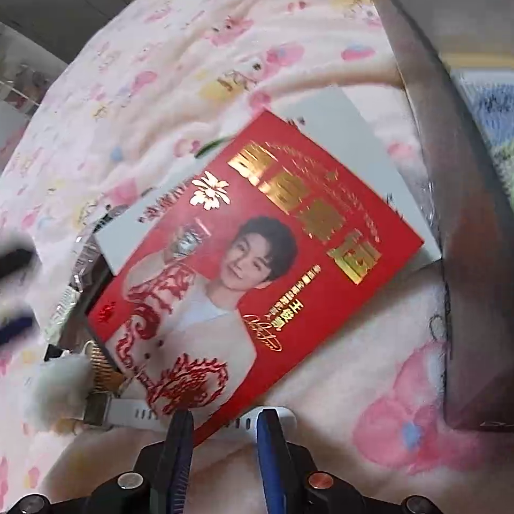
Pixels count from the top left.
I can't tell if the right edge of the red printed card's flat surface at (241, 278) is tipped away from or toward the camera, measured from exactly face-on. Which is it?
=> toward the camera
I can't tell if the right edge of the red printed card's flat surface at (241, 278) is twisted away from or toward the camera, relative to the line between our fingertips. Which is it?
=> toward the camera
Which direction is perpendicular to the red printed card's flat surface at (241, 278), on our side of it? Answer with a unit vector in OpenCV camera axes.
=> x=-0.26, y=-0.09, z=-0.96
